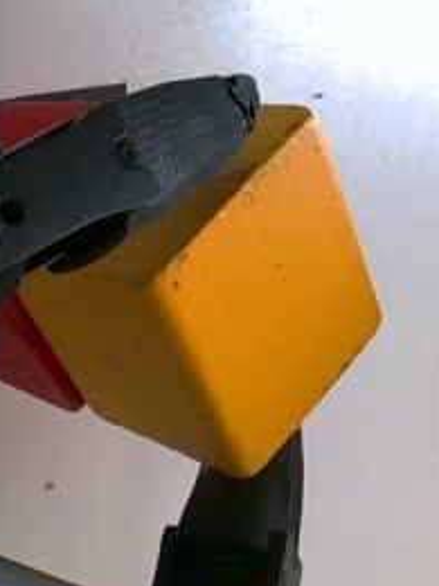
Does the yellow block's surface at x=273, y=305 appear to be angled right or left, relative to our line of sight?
right
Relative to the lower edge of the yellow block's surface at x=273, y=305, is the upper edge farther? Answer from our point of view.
no
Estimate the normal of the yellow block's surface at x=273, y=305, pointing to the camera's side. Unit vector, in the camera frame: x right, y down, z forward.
[0.68, 0.19, -0.71]
